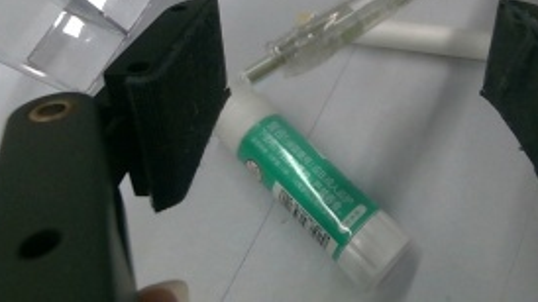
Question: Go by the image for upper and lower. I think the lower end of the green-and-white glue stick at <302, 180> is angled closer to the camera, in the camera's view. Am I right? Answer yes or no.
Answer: yes

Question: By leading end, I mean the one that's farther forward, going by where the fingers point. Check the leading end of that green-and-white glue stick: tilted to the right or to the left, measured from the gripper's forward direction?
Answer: to the left

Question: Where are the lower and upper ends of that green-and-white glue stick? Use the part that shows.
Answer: <388, 269> and <222, 96>

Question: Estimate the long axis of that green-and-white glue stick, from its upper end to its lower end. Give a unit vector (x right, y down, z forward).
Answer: [0.63, 0.65, -0.42]

